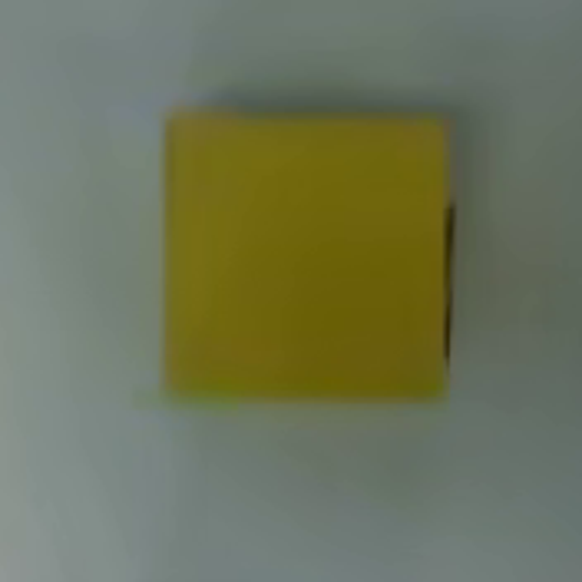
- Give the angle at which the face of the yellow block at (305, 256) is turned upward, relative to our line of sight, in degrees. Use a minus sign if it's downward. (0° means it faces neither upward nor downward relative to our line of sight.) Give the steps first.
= Normal (right, down, forward): (0.04, 0.02, -1.00)
Result: 0
